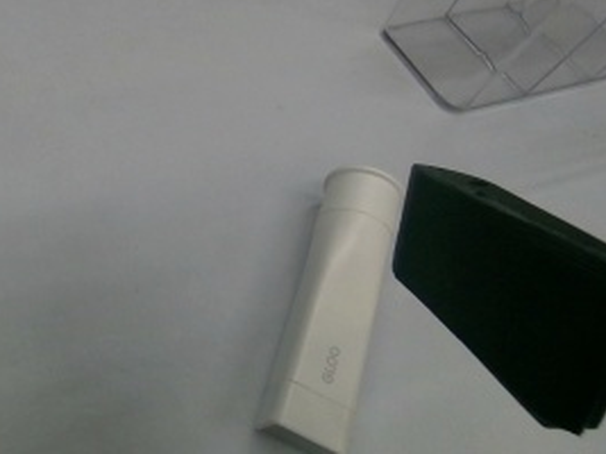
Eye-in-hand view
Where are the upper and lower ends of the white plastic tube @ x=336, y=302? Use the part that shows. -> x=369, y=168 and x=299, y=445
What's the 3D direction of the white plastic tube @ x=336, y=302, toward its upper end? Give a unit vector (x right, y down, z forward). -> (0.25, -0.82, 0.51)
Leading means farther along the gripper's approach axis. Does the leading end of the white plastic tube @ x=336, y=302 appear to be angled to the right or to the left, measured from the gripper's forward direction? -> right
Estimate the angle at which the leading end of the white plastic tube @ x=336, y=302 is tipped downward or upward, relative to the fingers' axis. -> up by 40 deg
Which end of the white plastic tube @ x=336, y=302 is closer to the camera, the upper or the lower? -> lower
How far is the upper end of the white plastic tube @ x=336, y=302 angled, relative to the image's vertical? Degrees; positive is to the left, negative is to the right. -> -14
